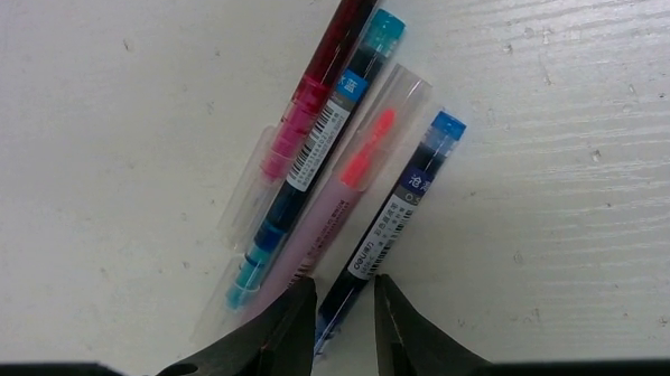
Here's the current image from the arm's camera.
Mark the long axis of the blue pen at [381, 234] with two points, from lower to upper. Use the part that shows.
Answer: [308, 350] and [455, 118]
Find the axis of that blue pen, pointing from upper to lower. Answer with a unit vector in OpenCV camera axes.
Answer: x=-0.47, y=0.83, z=0.28
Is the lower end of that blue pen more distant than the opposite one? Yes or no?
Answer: yes
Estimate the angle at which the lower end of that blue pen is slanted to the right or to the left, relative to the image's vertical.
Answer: left by 32°
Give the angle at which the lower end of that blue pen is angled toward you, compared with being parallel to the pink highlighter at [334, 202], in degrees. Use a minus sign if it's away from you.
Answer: 0
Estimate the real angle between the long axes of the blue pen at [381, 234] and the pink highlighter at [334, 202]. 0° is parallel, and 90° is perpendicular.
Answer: 3°
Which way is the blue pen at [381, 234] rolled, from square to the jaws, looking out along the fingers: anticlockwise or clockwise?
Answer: clockwise
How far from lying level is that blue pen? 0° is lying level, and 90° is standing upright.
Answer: 0°
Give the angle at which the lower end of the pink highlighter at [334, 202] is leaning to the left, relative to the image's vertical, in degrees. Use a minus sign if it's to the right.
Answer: 33
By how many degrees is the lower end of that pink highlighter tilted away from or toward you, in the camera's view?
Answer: away by 21°
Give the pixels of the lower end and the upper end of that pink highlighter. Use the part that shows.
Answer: [252, 326] and [417, 76]
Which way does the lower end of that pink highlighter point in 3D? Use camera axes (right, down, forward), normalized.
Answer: x=-0.52, y=0.80, z=0.29
